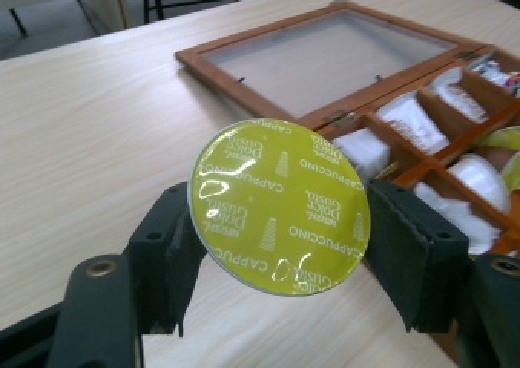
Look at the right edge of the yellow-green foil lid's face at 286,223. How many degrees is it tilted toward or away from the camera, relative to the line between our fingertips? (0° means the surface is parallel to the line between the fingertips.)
17° away from the camera

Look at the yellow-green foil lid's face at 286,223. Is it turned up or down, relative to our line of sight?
up

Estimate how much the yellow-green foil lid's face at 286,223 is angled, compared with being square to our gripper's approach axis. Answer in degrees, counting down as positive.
-42

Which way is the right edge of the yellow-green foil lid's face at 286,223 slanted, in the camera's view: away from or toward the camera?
away from the camera

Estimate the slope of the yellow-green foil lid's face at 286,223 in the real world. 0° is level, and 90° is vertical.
18°

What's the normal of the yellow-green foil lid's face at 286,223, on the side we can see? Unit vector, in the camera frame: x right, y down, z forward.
x=0.32, y=-0.39, z=-0.86

